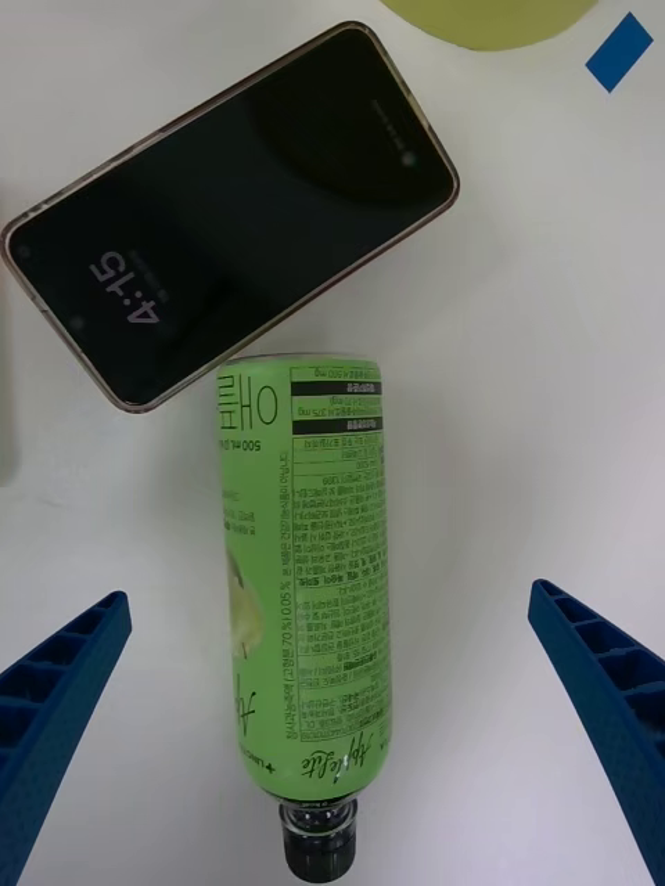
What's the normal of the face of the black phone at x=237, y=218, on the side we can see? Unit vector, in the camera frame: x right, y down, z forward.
x=0.21, y=0.06, z=-0.97
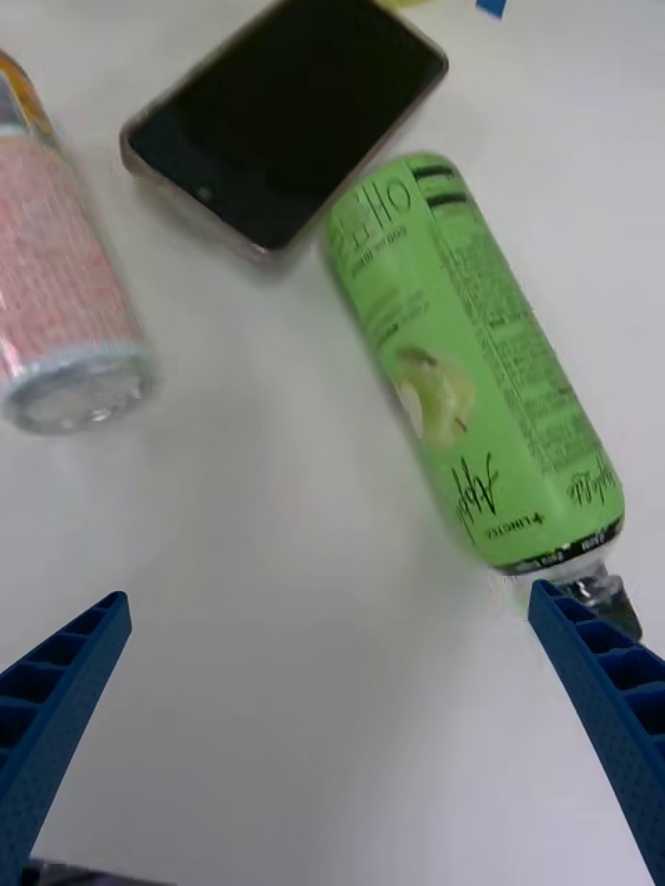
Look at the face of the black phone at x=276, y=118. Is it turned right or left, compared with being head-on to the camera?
right
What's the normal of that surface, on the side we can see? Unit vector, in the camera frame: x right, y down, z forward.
x=0.29, y=-0.27, z=-0.92
